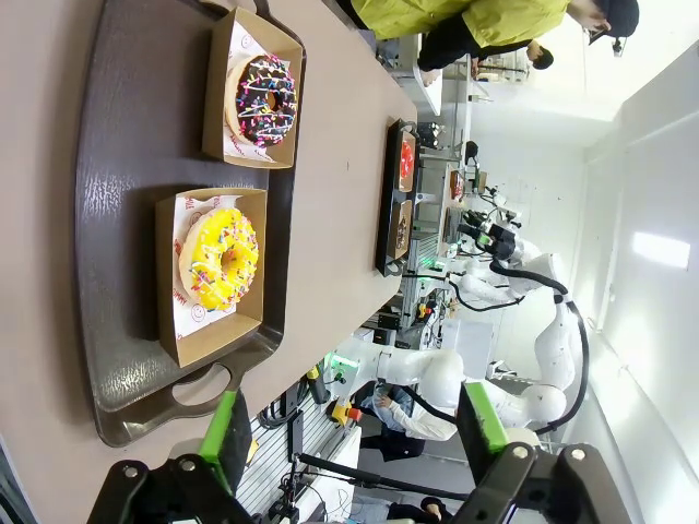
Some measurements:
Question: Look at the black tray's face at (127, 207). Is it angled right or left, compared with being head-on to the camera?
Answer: Right.

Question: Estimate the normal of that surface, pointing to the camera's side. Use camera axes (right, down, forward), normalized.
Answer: x=0.92, y=0.14, z=-0.35

